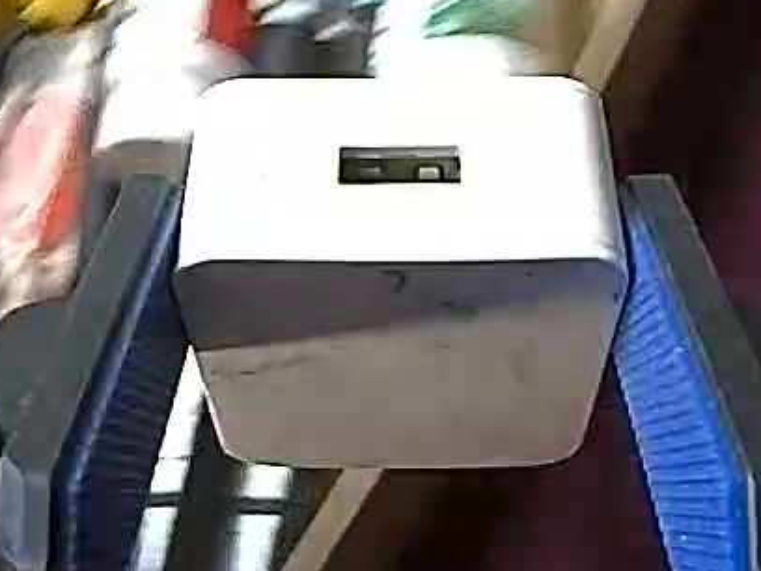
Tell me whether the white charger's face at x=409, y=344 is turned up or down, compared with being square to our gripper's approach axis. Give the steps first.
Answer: Normal (right, down, forward): [0.00, 0.78, -0.63]
Fingers: [0.01, -0.54, 0.84]
Result: Down
